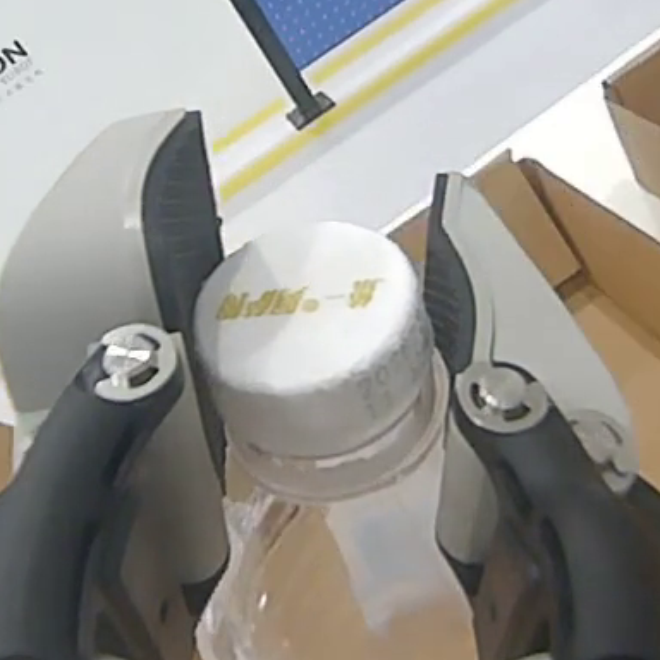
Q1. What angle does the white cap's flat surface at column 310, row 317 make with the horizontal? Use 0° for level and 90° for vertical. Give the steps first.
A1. Normal (right, down, forward): x=-0.23, y=-0.54, z=-0.81
Up: x=-0.45, y=-0.61, z=-0.65
Result: 16 deg

